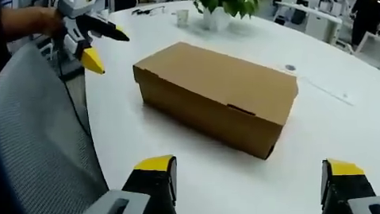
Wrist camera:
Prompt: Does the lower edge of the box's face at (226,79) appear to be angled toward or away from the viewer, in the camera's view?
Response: toward

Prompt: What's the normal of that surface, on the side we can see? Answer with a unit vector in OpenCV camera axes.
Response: x=-0.04, y=-0.75, z=-0.66

